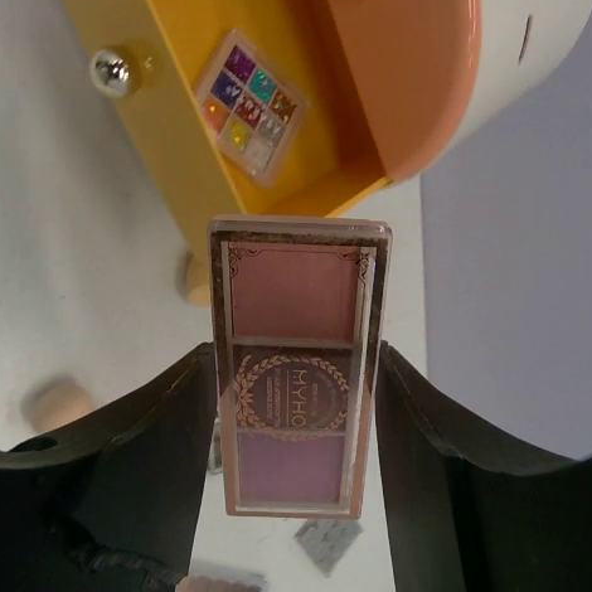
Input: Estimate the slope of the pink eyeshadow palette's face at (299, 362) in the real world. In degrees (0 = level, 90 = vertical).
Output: 46 degrees.
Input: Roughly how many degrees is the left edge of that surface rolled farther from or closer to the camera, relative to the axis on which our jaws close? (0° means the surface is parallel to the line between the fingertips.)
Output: 2 degrees farther.
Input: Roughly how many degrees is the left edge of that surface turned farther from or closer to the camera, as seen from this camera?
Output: 5 degrees farther.
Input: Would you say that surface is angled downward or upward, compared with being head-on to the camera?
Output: Down.
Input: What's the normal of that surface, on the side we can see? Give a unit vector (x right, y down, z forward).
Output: [-0.08, 0.44, -0.89]
